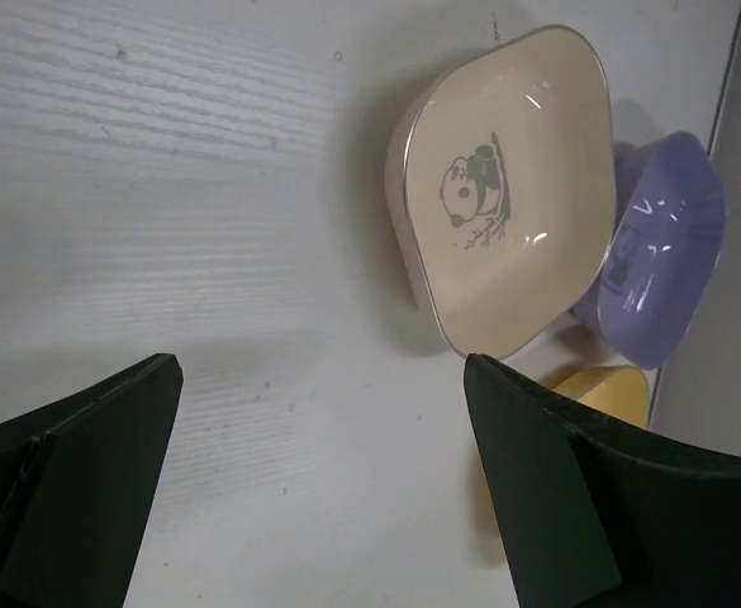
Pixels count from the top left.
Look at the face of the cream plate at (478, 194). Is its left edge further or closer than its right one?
Closer
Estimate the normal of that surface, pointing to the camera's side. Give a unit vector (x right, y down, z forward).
(0.57, 0.22, -0.79)
